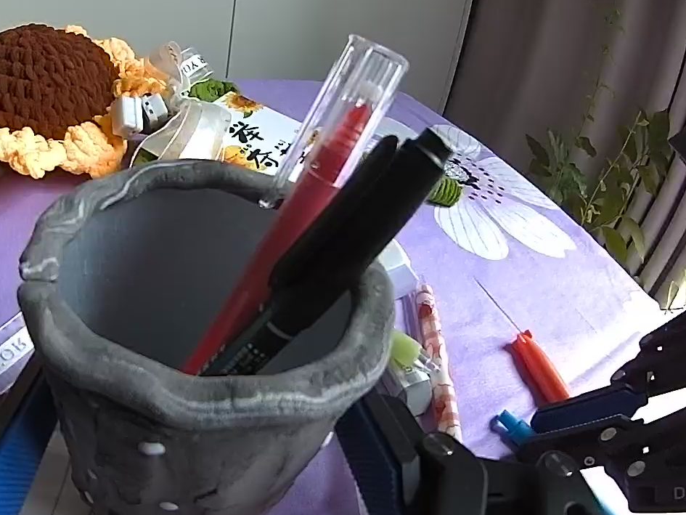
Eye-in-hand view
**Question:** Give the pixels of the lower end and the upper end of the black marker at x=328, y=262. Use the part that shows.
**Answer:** x=214, y=386 and x=434, y=131

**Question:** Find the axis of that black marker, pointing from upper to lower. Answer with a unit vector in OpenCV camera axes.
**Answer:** [-0.63, 0.72, 0.29]

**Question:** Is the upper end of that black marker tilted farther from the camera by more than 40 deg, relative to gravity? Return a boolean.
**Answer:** false

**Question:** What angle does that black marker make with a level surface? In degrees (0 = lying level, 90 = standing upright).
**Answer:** 63 deg

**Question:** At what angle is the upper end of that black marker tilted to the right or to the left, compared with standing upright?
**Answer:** right by 22 deg

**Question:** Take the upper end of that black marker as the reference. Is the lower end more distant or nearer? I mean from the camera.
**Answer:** more distant

